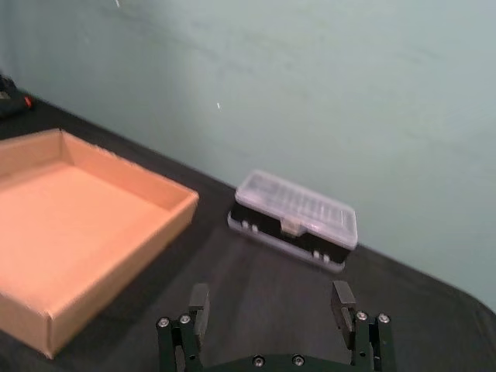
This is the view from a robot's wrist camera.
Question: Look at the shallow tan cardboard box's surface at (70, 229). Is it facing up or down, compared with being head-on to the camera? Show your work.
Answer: Normal (right, down, forward): x=0.31, y=-0.84, z=-0.43
Result: up

